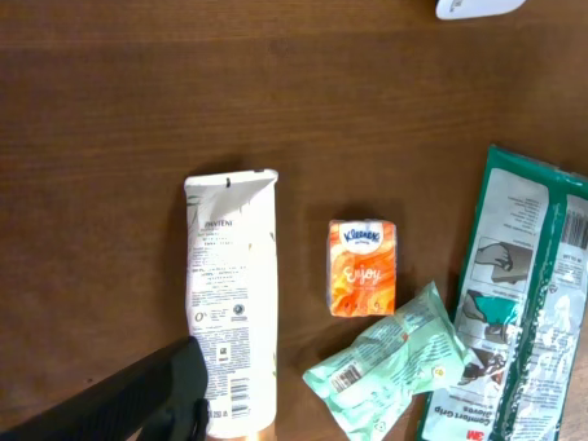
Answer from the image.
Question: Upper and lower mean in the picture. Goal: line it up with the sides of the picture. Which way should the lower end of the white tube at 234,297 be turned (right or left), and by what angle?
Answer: turn it 4° left

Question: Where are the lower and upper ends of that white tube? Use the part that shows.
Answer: 245,435 and 225,170

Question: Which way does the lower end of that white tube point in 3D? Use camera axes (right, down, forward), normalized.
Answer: (0.09, 0.99, -0.11)

